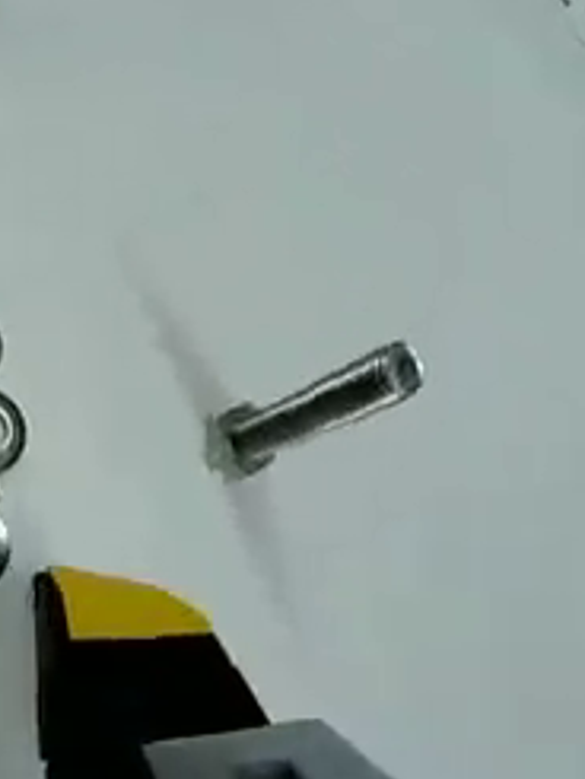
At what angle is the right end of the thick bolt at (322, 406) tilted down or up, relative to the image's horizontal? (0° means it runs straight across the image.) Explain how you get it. Ends: right (418, 359); left (222, 448)
Result: Up by 24 degrees.
